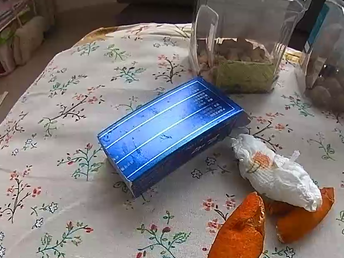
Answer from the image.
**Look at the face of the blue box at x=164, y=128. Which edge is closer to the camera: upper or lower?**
the lower edge

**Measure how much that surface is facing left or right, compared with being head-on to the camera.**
left by 2°

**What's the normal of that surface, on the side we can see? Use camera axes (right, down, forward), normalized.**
(-0.01, -0.66, -0.75)

